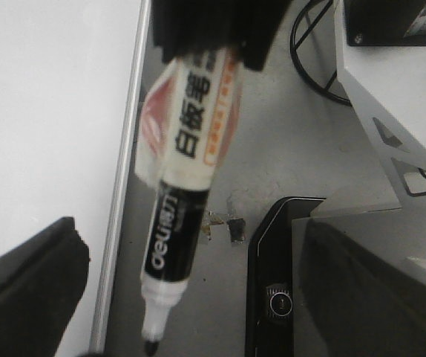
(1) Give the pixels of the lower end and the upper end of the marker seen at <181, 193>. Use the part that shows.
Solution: <147, 354> and <213, 45>
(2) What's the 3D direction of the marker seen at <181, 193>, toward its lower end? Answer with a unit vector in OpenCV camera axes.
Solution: [-0.22, 0.95, 0.23]
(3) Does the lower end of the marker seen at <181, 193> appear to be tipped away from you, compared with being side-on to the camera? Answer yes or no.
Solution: yes
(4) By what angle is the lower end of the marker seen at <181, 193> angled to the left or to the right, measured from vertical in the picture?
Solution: 12° left
